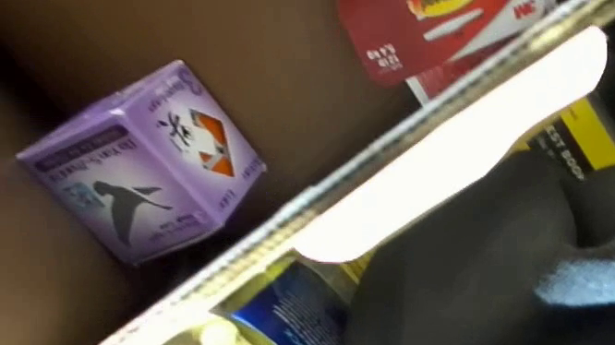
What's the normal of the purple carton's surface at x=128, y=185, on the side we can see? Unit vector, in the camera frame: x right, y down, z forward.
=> (-0.30, 0.47, -0.83)
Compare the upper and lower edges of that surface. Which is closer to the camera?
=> Upper
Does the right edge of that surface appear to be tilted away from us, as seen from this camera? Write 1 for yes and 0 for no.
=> 0
